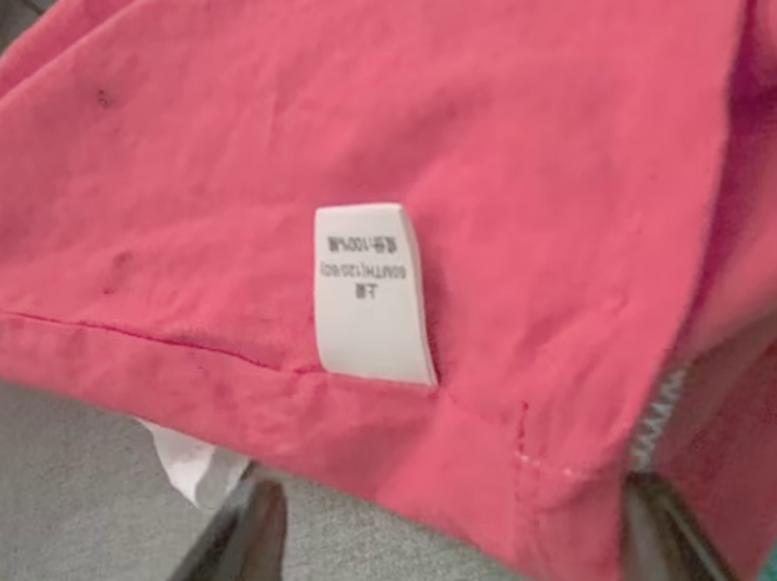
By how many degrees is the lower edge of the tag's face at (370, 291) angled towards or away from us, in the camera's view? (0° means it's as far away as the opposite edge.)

5° away from us

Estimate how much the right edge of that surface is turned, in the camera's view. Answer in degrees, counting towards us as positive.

38

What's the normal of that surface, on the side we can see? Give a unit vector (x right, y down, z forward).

(-0.59, 0.06, -0.80)

